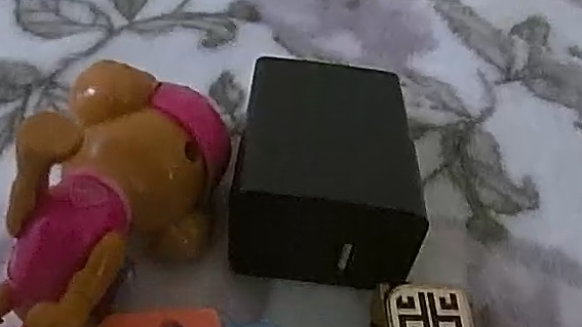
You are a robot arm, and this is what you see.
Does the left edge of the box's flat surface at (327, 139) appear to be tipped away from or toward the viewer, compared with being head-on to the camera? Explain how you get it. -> Normal (right, down, forward): (0.09, -0.71, -0.70)
Result: Toward the viewer.
